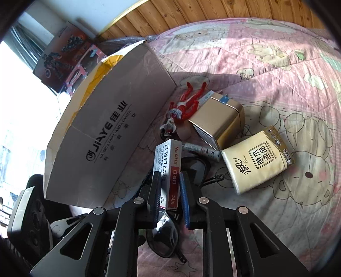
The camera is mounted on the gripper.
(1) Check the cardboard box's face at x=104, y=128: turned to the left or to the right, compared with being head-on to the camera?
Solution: Right.
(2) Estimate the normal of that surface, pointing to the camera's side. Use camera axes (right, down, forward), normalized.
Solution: [0.73, 0.30, -0.61]
